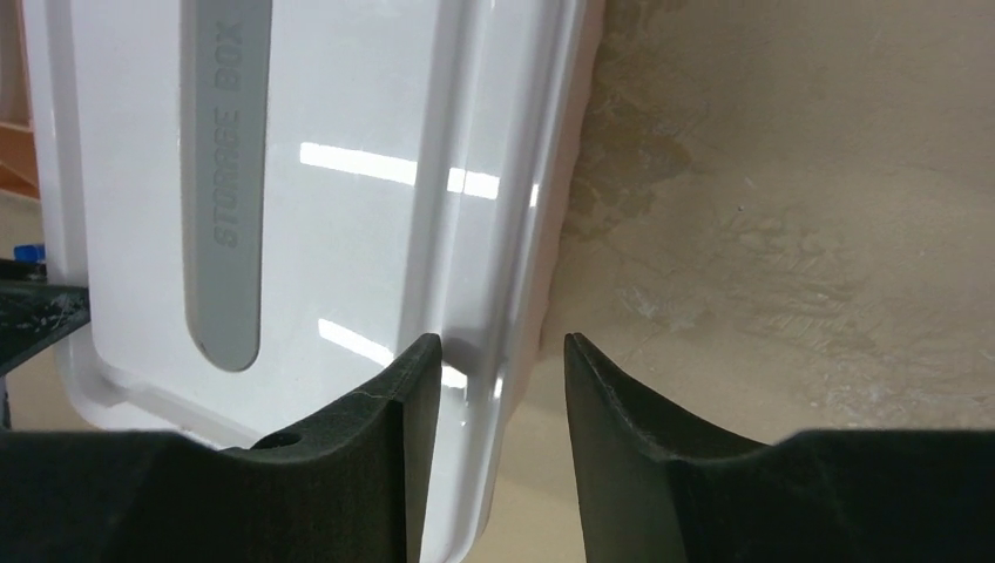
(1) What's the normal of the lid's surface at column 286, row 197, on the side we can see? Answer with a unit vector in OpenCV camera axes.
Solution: (-0.38, 0.19, -0.91)
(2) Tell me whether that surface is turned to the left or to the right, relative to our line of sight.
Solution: To the left.
